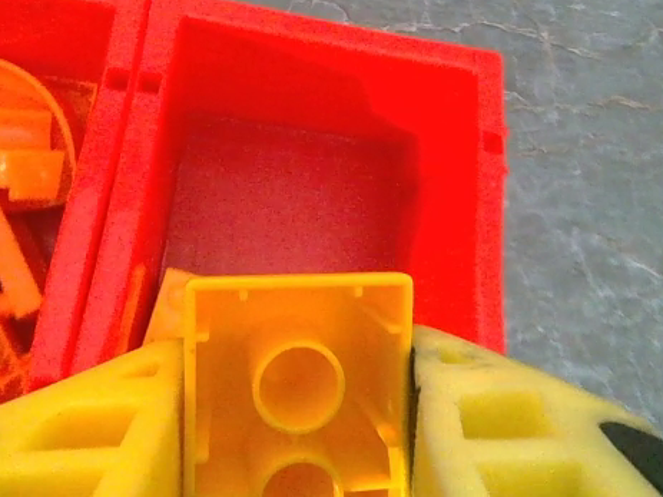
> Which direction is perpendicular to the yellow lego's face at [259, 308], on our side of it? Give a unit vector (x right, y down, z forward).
(0.18, 0.17, -0.97)
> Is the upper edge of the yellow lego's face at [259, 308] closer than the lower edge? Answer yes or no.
yes
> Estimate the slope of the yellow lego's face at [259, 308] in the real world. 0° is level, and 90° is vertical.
20 degrees
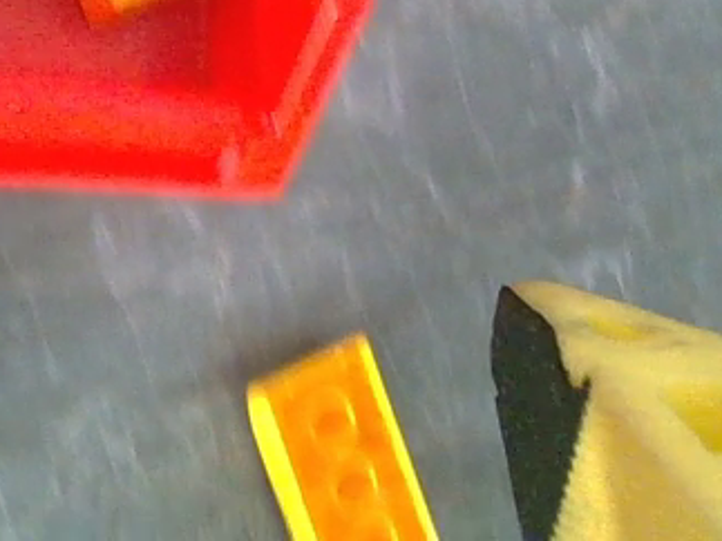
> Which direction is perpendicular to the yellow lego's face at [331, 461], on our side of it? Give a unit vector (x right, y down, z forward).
(0.43, 0.09, -0.90)
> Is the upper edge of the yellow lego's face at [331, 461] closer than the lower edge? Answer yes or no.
yes
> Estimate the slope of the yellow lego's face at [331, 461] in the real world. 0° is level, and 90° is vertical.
3 degrees
